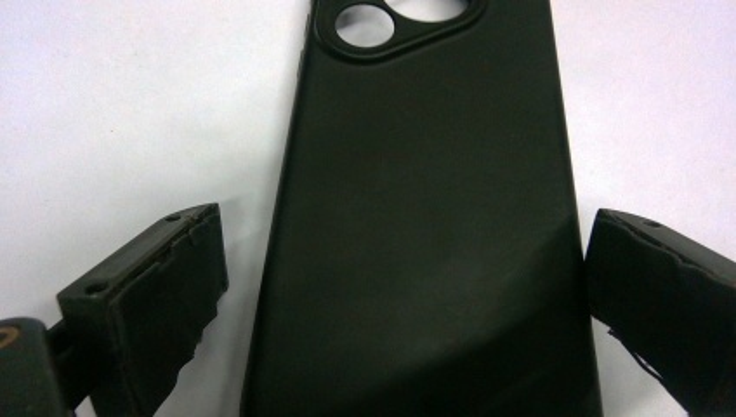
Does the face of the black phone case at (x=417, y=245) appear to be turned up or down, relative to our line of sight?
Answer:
Up.
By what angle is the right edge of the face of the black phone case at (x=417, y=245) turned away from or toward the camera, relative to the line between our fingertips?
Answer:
0°.
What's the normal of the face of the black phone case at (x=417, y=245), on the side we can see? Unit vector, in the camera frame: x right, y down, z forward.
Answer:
(0.01, -0.29, -0.96)
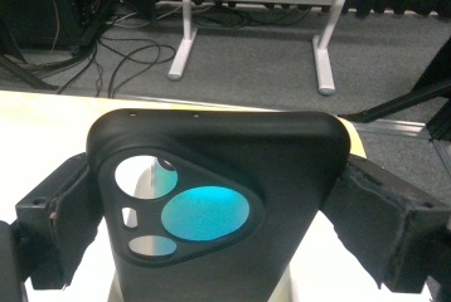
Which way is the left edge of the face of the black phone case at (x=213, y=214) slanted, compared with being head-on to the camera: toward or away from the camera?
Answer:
Toward.
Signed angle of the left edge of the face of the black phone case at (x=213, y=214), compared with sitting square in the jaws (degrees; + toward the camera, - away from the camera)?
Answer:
2
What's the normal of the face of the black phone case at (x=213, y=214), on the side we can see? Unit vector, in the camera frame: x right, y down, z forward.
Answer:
(0.16, 0.53, -0.83)
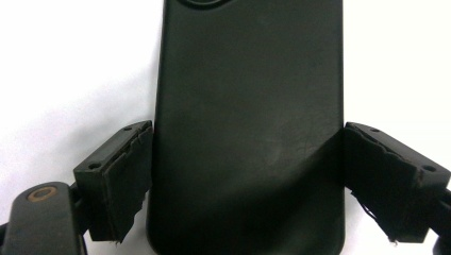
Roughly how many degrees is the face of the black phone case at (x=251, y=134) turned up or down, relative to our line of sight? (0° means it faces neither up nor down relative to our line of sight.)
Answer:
Up by 3°.
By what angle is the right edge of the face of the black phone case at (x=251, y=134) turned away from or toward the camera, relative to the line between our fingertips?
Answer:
Toward by 2°.
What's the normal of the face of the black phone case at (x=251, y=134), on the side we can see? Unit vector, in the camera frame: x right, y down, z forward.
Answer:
(-0.03, -0.08, -1.00)
